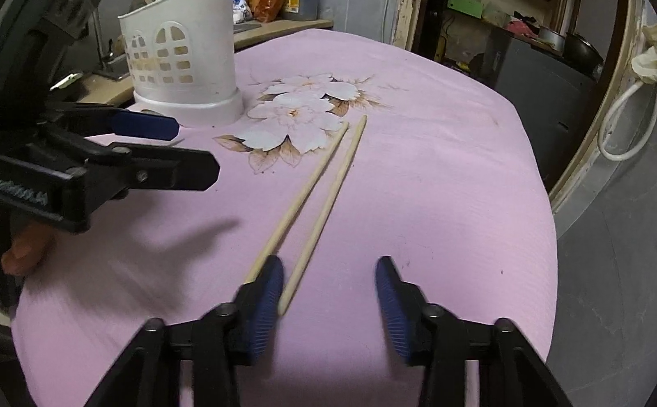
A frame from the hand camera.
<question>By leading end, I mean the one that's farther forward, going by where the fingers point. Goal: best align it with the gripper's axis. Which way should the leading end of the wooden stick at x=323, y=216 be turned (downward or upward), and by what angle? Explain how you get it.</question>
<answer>Ends: upper x=367, y=116; lower x=279, y=315
Axis, lower to upper (right, down, forward): x=0.31, y=-0.70, z=0.65
Fingers: x=-0.01, y=-0.28, z=0.96
Result: Turn it 31 degrees downward</answer>
